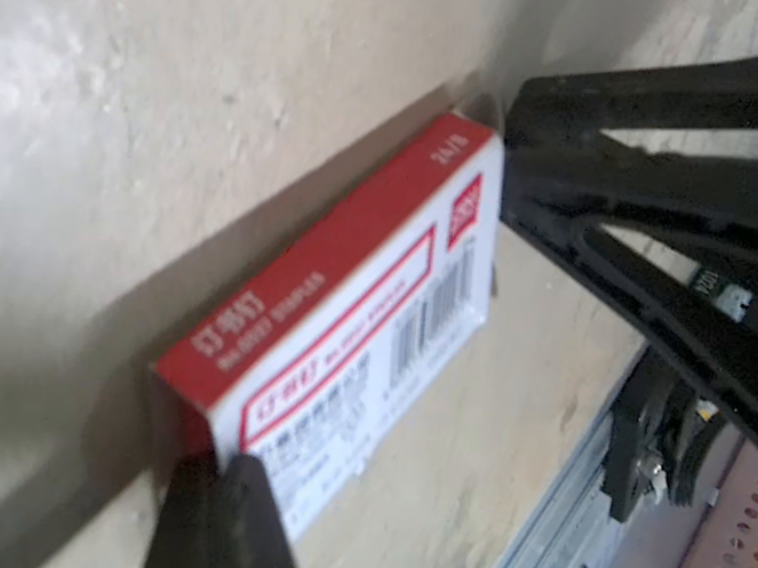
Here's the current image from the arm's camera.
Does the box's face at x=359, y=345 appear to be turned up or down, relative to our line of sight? Down
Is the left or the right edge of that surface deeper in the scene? The right edge
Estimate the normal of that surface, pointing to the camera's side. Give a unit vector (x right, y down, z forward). (0.81, 0.40, -0.44)
